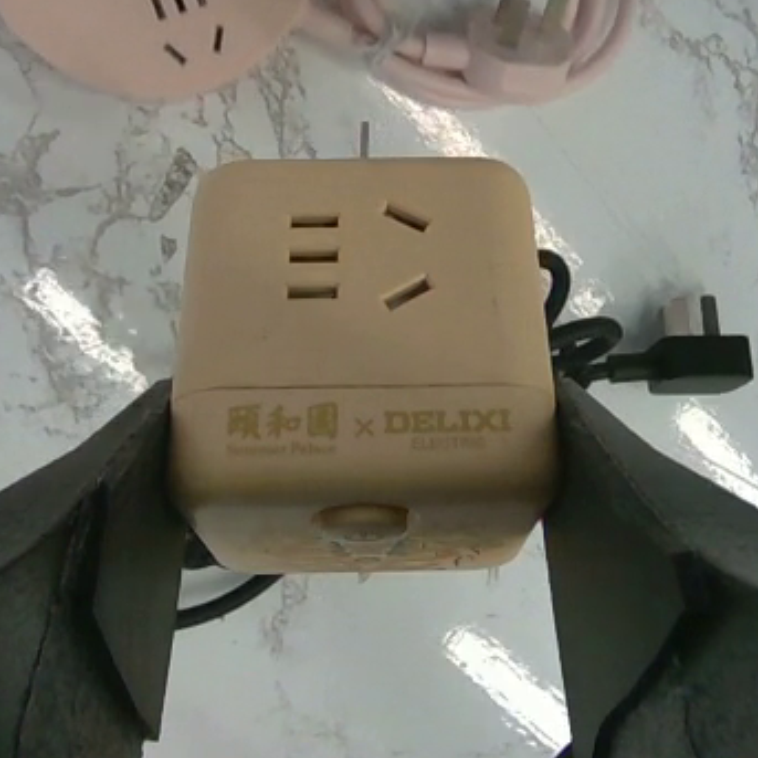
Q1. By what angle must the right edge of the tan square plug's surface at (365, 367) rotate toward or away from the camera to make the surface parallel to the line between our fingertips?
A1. turn it 1° away from the camera

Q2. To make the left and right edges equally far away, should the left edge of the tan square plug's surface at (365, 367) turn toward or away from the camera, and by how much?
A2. turn it 2° toward the camera

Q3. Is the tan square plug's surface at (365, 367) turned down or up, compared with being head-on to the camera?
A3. up

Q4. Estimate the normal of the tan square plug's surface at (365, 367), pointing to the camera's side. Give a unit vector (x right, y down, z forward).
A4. x=-0.02, y=-0.41, z=-0.91

